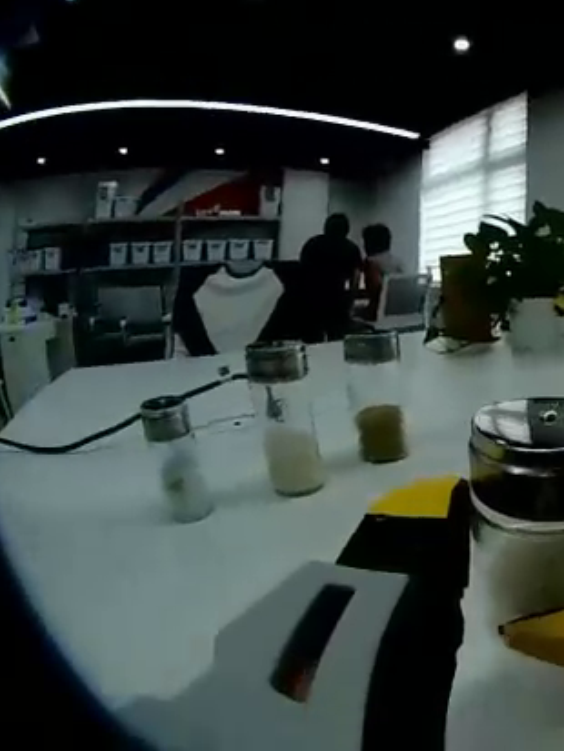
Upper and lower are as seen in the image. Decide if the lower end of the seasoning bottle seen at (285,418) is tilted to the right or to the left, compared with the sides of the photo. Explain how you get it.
Ends: lower (303,494); upper (274,341)
Result: right
